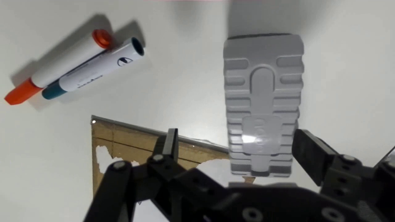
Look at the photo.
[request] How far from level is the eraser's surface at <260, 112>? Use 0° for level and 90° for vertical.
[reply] 6 deg
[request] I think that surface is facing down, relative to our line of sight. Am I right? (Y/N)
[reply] Y
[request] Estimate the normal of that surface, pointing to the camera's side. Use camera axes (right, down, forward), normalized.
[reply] x=-0.15, y=0.45, z=-0.88
